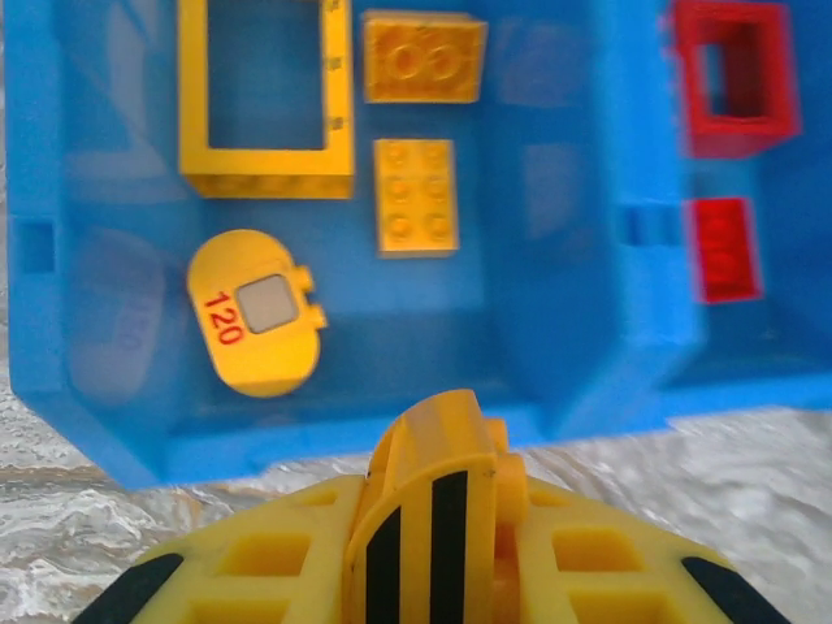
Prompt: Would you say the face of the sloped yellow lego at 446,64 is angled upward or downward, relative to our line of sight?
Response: Down

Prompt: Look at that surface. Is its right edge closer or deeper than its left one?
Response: Deeper

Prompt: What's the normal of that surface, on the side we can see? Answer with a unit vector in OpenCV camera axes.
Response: [0.13, 0.59, -0.80]

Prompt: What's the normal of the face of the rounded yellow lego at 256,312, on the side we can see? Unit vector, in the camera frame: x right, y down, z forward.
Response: [0.18, -0.06, -0.98]

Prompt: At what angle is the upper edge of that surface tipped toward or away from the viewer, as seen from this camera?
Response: 3° away

